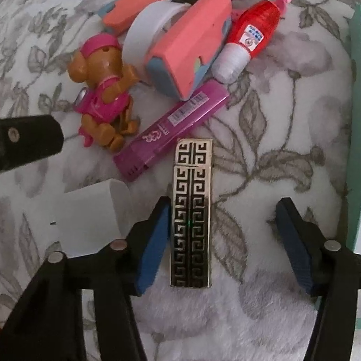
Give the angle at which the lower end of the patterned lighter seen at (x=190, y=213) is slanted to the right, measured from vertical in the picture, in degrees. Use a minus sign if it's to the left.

-2

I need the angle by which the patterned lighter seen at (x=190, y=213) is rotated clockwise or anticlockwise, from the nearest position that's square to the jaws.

clockwise by 1 degree

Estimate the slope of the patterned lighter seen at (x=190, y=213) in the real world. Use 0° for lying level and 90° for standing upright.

0 degrees

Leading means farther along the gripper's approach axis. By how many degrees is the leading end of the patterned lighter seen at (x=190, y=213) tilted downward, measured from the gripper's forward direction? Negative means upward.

-57

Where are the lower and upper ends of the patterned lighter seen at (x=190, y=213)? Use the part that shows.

(x=188, y=287) and (x=194, y=138)

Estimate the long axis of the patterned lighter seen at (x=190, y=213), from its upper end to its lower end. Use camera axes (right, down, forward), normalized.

(-0.06, 0.99, -0.14)

